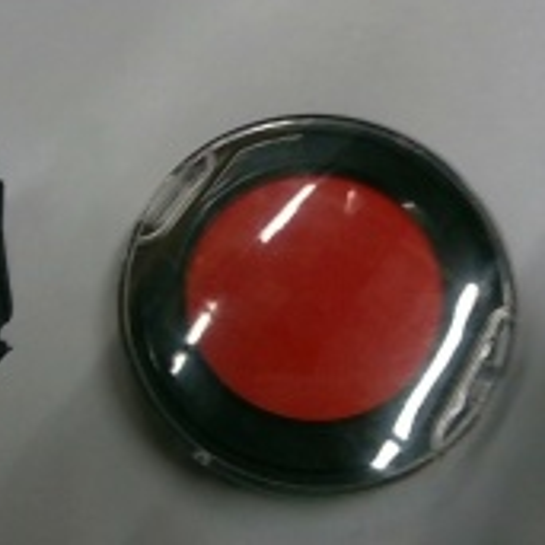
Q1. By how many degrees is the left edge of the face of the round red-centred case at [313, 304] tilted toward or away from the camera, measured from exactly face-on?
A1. 4 degrees toward the camera

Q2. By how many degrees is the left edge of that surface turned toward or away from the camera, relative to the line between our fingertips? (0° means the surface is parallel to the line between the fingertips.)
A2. 1 degree toward the camera

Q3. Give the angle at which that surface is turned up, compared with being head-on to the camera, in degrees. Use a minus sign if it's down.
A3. 15

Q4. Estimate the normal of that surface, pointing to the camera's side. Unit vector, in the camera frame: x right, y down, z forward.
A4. [0.01, -0.30, -0.95]

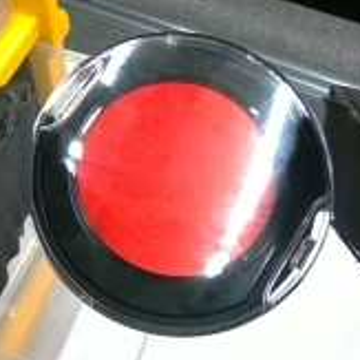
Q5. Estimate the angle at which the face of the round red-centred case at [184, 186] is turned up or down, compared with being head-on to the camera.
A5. 8 degrees up

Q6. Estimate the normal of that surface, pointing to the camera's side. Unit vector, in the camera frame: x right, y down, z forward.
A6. [0.10, -0.15, -0.98]

